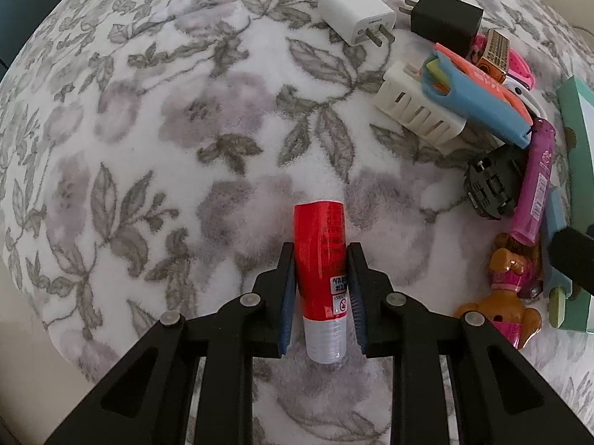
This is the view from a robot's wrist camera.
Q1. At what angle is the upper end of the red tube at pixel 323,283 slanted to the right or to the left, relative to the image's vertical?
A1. 2 degrees left

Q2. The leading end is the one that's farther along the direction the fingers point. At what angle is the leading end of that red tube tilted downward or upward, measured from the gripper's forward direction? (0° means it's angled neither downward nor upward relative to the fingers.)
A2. 69 degrees up

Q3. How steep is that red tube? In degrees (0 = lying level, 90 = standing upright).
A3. 11 degrees

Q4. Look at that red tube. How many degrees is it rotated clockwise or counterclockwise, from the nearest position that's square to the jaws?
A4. 3 degrees CCW

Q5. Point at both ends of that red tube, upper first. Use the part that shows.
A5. 320,200 and 326,364

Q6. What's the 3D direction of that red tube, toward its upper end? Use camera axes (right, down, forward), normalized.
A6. x=-0.04, y=-1.00, z=-0.05

